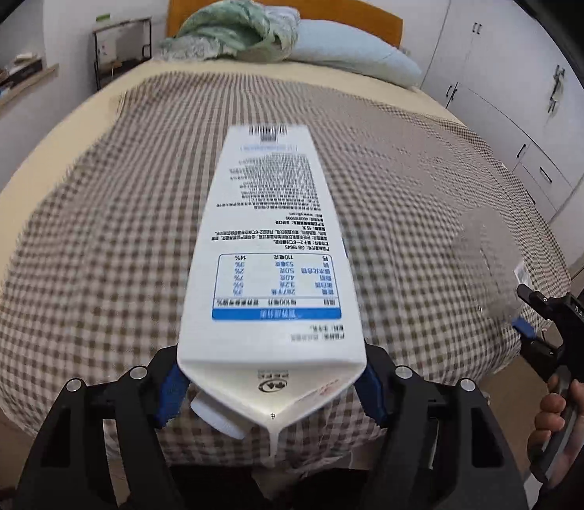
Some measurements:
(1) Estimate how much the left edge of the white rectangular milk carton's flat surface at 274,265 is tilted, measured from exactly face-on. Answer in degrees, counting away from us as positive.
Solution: -2
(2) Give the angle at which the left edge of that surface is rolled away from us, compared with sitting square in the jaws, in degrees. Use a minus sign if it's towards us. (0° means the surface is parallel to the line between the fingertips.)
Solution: 0
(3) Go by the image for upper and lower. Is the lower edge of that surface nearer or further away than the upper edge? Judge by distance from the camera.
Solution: nearer
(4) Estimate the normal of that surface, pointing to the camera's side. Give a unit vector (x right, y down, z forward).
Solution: [0.08, -0.60, -0.80]
